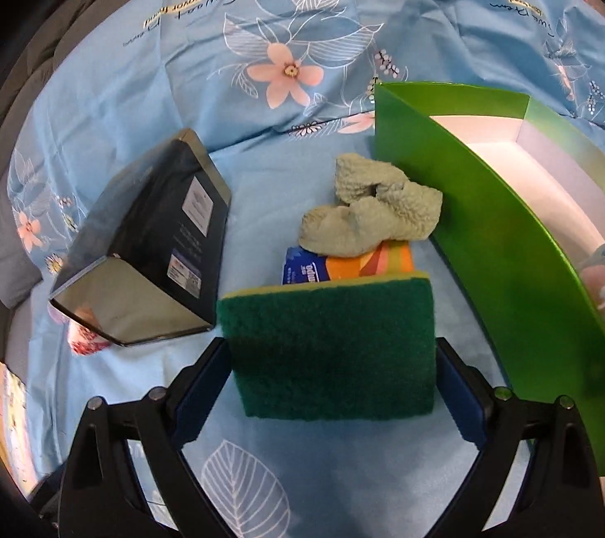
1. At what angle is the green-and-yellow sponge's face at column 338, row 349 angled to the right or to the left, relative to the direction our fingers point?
10° to the left
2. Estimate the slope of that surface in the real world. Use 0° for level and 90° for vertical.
36°
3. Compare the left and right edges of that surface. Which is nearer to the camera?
The right edge
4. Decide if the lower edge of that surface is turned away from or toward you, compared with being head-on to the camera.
Away from me
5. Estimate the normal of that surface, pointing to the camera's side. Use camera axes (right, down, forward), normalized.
(-0.28, 0.08, -0.96)
